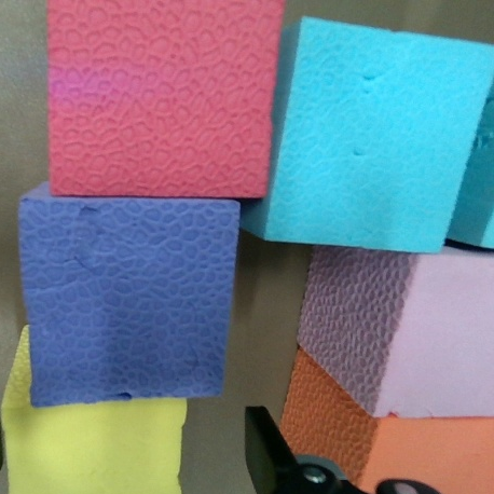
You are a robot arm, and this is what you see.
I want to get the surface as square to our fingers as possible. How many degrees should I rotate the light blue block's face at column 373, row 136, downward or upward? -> Turn it upward by 10°.
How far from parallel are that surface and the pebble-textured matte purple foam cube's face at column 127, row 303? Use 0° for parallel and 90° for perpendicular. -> 2°.
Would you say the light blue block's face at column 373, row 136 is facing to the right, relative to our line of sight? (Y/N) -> Y
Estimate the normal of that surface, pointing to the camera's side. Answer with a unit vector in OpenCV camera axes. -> (0.35, 0.26, -0.90)
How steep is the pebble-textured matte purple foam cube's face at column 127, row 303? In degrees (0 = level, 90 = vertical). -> 1°.
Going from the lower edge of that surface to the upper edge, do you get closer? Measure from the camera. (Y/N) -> Y
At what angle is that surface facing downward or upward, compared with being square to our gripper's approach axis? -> Downward by 9°.
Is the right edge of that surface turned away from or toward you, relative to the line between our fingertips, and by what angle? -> Away from me by 9°.
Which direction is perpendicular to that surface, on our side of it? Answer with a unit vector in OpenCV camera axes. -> (0.38, 0.23, -0.90)
